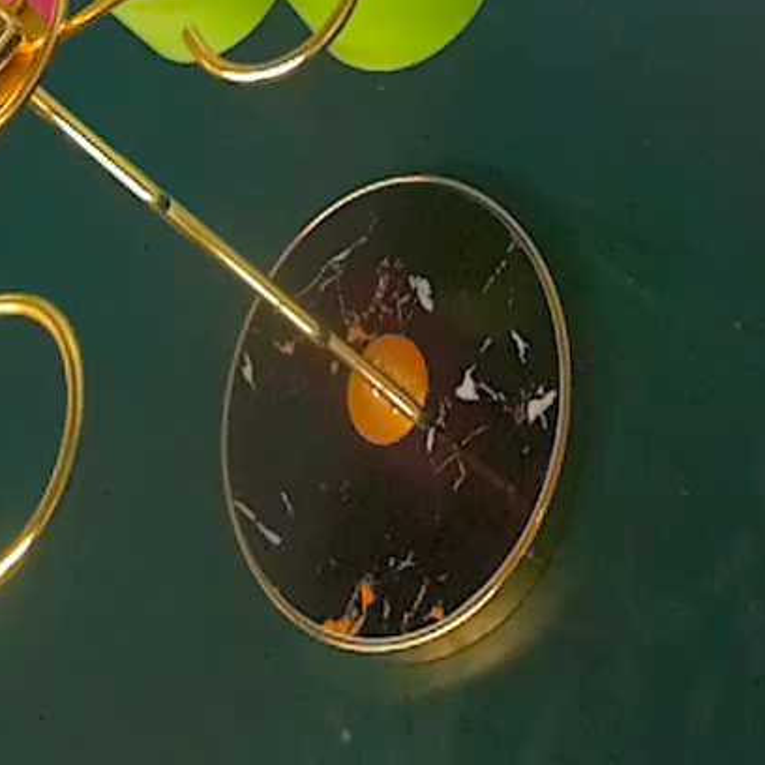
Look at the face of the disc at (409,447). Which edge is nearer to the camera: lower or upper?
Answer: The lower edge.
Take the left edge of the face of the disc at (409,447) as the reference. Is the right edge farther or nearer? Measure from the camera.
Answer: Nearer.
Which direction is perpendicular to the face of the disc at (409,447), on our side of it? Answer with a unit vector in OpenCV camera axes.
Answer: (-0.44, -0.28, -0.85)
